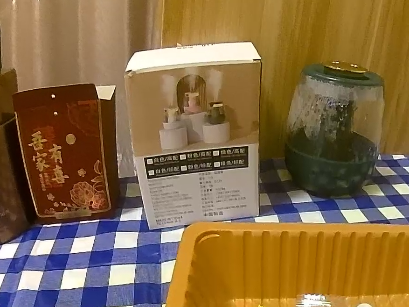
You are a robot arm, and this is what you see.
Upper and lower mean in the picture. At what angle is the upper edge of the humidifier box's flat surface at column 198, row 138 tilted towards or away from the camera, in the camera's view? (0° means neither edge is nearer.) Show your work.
Normal (right, down, forward): x=0.04, y=0.41, z=-0.91
Result: Towards the camera by 22 degrees.
